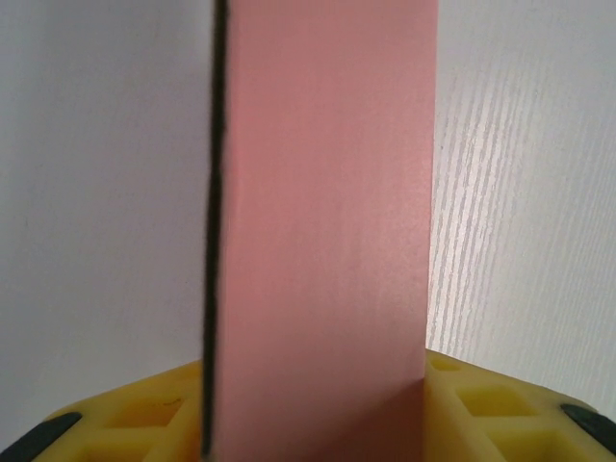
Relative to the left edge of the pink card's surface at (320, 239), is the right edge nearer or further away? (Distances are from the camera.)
further away

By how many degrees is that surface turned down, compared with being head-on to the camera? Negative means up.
0

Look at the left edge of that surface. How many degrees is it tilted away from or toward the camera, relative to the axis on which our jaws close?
10° toward

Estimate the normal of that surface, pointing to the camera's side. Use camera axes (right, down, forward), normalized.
[0.17, -0.01, -0.99]

